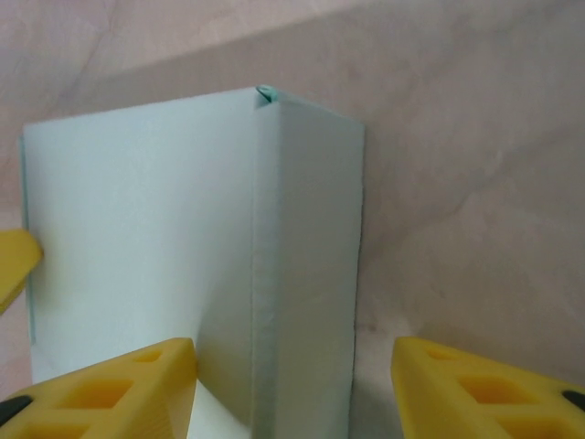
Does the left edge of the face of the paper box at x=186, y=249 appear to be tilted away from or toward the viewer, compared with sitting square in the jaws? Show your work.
Normal (right, down, forward): [-0.60, 0.05, -0.80]
Line between the fingertips: [1.00, -0.01, 0.00]
Result: away
